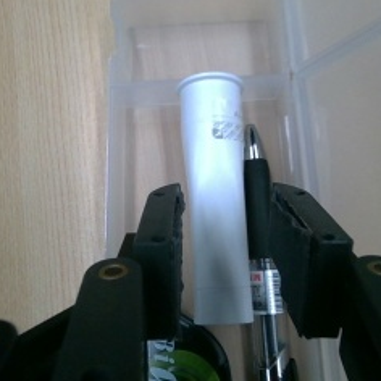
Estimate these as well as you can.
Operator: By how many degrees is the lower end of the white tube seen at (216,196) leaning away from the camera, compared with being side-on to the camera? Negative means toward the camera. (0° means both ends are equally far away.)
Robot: -8
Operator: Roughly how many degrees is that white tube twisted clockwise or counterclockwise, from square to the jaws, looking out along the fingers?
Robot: 3° counterclockwise
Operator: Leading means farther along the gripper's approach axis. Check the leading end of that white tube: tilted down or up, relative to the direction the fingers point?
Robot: up
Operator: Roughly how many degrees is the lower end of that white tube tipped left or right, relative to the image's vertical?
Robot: 3° right
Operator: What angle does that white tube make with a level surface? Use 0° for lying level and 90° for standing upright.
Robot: 4°
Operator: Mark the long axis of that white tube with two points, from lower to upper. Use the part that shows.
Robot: (223,323) and (209,72)
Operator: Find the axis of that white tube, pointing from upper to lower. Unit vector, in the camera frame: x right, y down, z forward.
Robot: (0.04, 0.99, -0.14)
